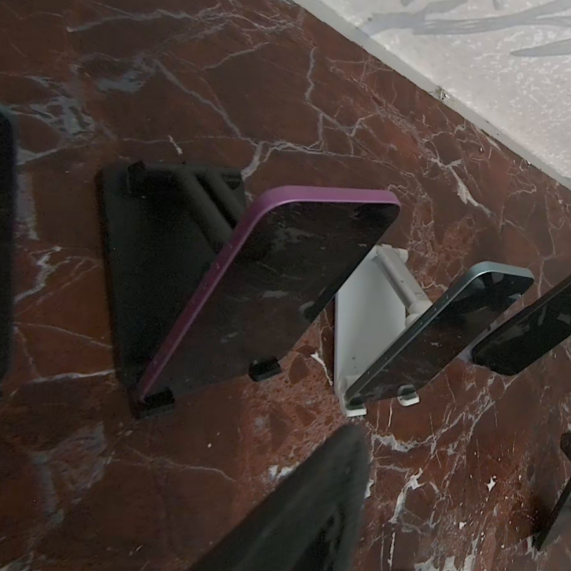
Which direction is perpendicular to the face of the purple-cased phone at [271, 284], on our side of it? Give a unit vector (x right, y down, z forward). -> (0.36, 0.82, -0.44)
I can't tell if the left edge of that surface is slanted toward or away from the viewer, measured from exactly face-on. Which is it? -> toward
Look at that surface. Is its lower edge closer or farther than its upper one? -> farther
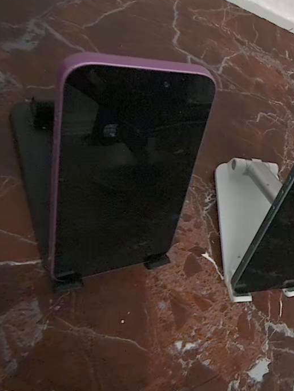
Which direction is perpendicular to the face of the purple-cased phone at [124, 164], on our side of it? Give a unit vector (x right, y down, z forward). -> (0.31, 0.70, -0.64)
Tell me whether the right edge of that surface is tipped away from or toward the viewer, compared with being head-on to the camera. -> away
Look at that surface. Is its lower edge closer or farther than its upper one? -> farther
